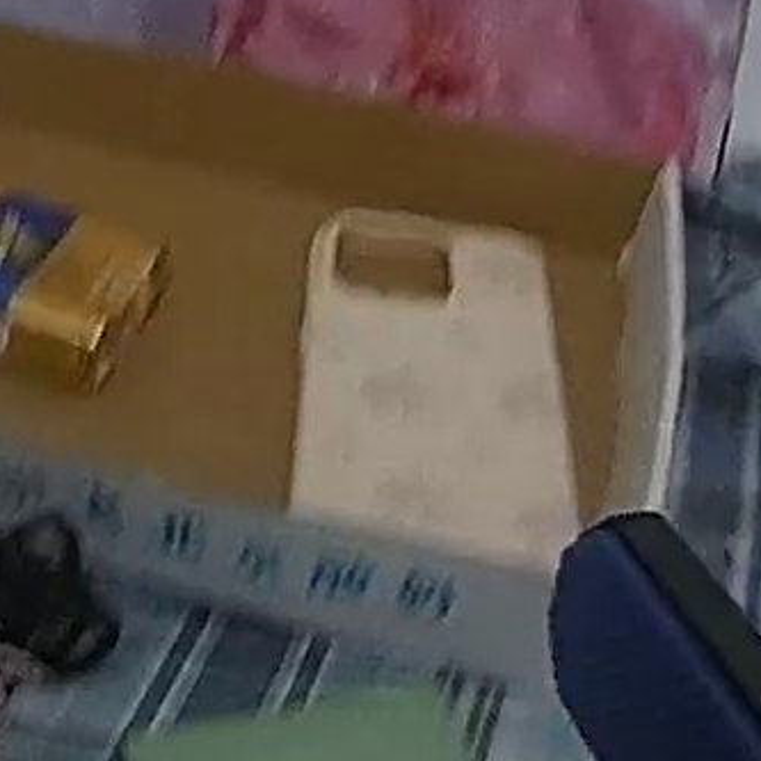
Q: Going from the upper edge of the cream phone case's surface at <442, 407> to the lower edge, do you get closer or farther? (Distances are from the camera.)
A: closer
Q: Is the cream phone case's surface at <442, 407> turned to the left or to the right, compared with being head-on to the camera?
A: right
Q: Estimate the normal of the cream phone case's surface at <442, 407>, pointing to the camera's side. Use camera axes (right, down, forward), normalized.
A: [0.15, -0.76, -0.63]
